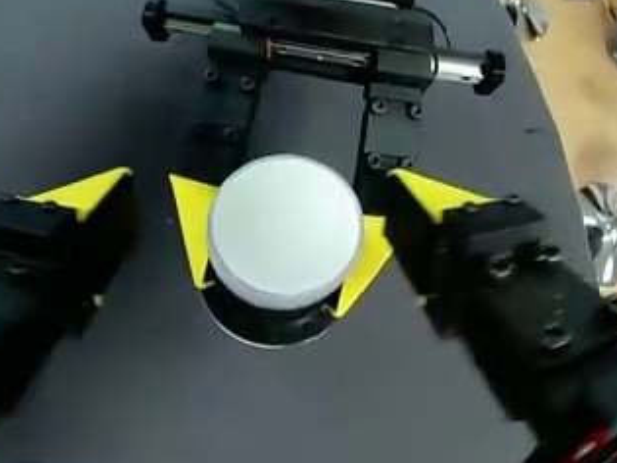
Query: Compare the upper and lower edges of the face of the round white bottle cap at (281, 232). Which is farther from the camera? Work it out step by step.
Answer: Normal (right, down, forward): x=0.09, y=-0.25, z=-0.96
Result: The upper edge
